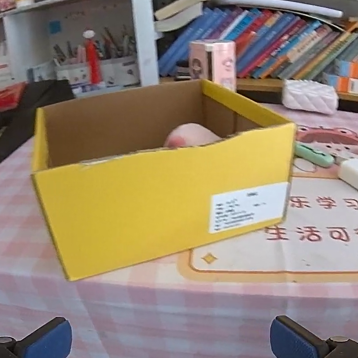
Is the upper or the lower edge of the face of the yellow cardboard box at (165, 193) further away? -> Lower.
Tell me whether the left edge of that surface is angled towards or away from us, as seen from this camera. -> Towards.
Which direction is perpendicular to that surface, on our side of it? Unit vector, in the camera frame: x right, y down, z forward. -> (0.35, 0.45, -0.82)
